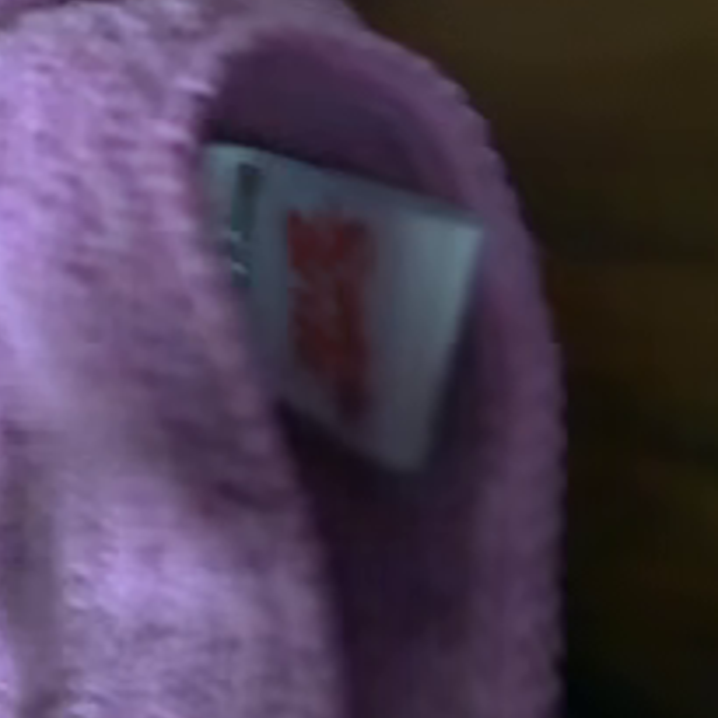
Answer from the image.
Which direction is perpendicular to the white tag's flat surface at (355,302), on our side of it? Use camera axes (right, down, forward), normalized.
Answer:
(-0.40, 0.20, -0.89)
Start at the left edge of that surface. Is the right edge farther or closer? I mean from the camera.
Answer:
closer
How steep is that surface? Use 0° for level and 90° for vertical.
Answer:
6°
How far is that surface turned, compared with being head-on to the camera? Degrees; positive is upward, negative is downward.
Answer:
-10
